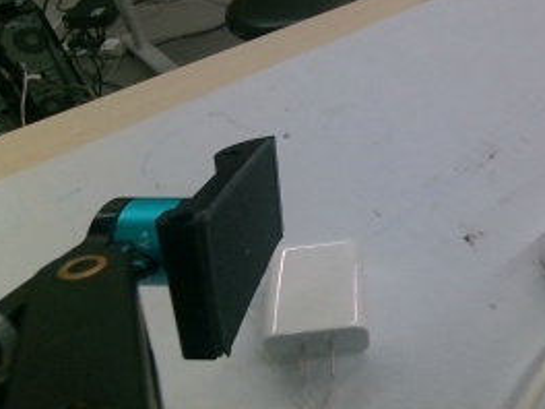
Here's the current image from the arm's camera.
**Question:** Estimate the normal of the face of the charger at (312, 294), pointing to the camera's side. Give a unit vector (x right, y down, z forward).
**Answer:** (-0.17, -0.66, -0.73)

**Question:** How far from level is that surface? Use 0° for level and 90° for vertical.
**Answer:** 1°.

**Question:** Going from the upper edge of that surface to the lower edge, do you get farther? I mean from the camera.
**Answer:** Nope.

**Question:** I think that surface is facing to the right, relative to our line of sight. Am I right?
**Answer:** Nope.

